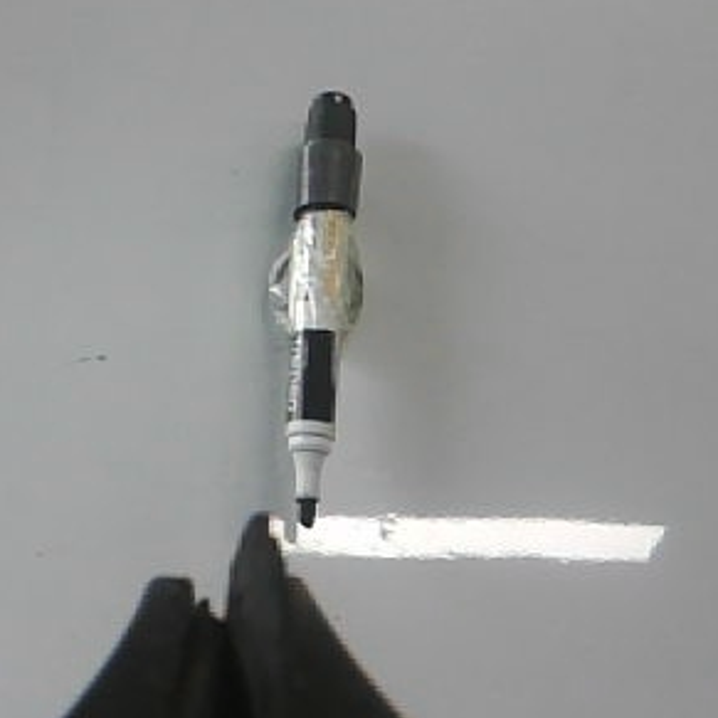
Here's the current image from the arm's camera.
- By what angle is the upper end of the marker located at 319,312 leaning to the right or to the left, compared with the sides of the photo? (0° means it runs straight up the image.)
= 4 degrees to the right.
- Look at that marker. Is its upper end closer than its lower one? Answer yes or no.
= No.
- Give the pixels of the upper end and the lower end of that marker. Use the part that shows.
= 336,92 and 304,526
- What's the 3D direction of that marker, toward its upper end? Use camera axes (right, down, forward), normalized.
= (0.06, -0.95, 0.30)
